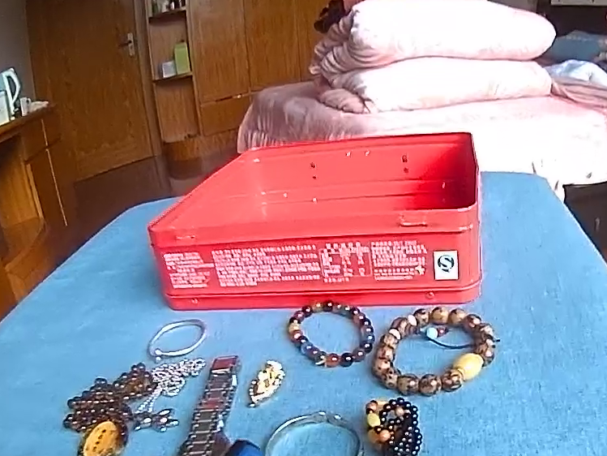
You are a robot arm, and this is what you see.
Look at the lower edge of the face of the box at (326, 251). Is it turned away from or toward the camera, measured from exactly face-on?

Away.

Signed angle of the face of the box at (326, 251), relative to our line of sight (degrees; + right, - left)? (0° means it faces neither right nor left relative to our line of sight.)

-15

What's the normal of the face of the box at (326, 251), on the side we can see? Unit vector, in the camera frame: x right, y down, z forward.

(-0.28, 0.38, -0.88)

